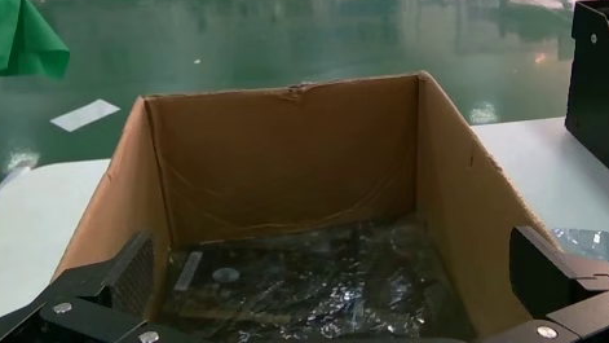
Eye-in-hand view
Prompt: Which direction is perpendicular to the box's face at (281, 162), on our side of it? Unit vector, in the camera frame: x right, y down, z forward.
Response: [0.07, 0.52, -0.85]

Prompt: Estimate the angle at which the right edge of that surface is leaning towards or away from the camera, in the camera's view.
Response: 2° away.

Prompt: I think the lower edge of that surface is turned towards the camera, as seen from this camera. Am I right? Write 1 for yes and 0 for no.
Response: 0

